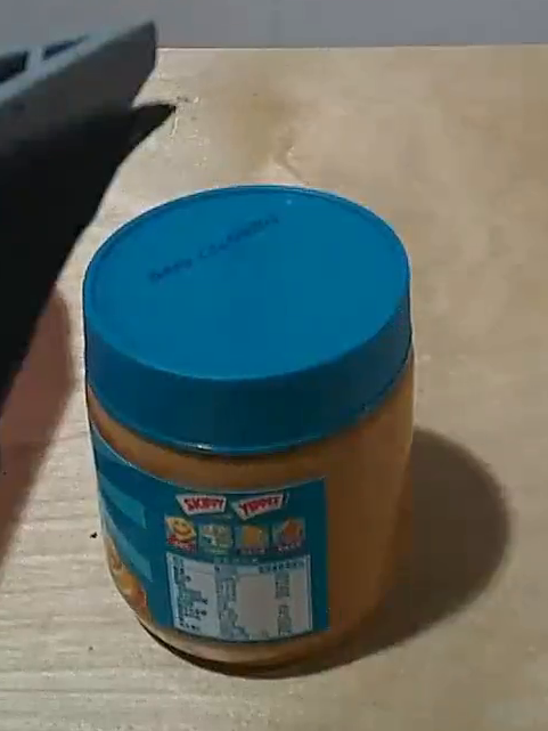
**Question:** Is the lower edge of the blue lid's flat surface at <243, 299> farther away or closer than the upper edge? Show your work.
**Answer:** Normal (right, down, forward): [-0.04, -0.75, -0.66]
Result: Closer

